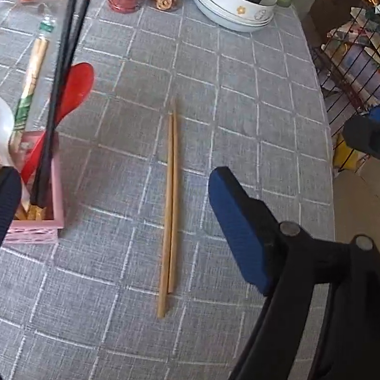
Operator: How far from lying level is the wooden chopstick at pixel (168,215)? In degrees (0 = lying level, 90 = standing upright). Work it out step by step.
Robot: Ends: lower (160,318); upper (170,111)
Axis, upper to lower (right, down, forward): [0.02, 0.94, -0.35]
Up: [0.35, -0.32, -0.88]
Result: 1°.
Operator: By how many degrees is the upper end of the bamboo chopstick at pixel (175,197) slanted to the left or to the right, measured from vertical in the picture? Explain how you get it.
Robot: Ends: upper (174,101); lower (171,293)
Result: To the right by 1°.
